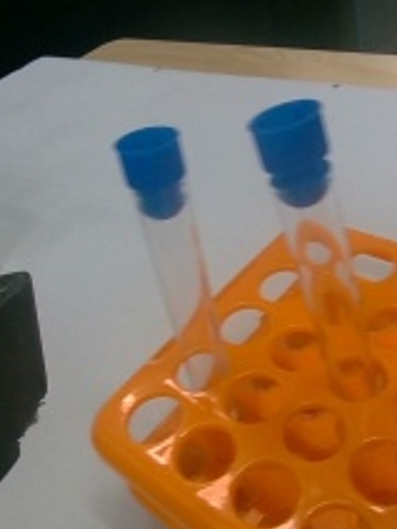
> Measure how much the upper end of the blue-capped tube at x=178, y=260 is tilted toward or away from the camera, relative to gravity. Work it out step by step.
Ends: upper x=142, y=128; lower x=212, y=387
Axis, lower to upper (right, down, forward): (-0.19, -0.80, -0.56)
Up: (-0.27, -0.74, -0.62)
Result: Away from the camera by 3°.
